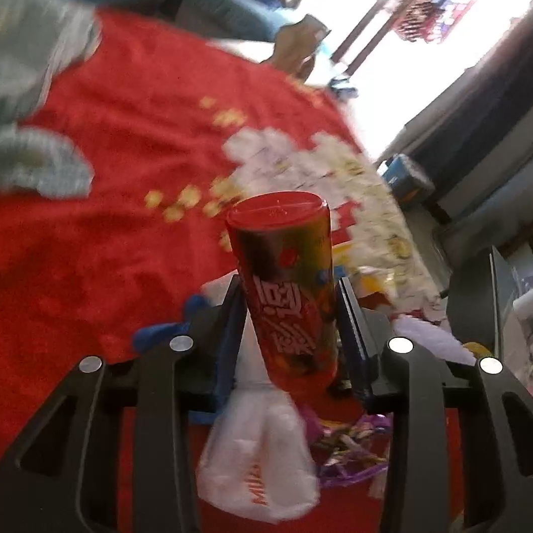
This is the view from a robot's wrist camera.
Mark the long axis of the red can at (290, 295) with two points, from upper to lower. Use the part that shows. (277, 192) and (305, 397)
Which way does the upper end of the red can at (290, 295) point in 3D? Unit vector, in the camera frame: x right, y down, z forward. (-0.14, -0.90, -0.42)
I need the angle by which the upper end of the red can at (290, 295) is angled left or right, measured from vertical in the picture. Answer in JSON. {"direction": "left", "degrees": 8}
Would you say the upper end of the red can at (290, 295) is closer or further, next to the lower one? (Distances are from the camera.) closer
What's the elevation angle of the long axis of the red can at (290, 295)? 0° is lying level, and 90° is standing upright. 42 deg
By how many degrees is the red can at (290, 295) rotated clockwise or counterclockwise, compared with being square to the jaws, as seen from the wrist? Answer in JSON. {"direction": "counterclockwise", "degrees": 7}
